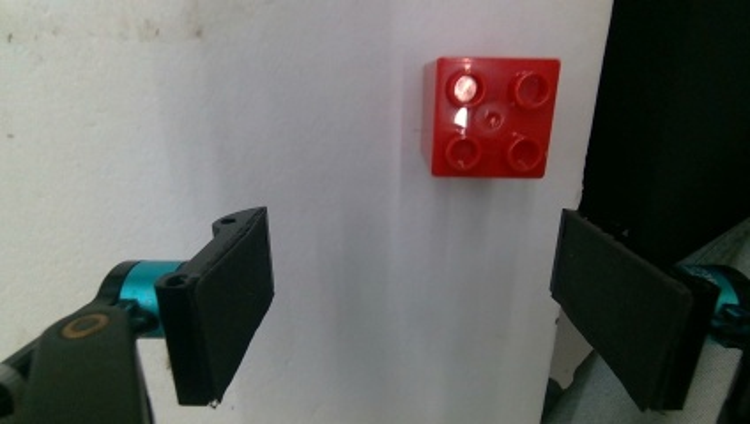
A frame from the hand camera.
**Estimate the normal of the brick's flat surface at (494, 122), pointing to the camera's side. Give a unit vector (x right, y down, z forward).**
(-0.04, 0.26, -0.97)

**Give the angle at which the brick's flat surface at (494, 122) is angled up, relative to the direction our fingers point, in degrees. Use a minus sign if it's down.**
3

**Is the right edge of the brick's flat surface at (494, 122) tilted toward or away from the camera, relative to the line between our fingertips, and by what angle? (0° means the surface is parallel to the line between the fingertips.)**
2° toward

